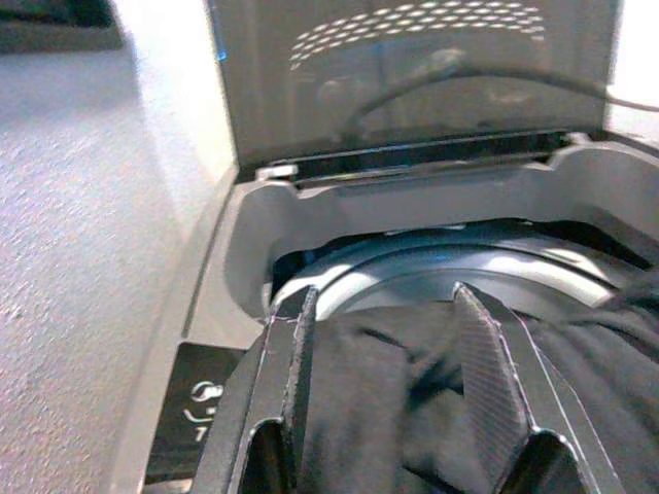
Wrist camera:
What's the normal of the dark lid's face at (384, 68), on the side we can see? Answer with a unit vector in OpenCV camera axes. (0.06, 0.42, -0.90)
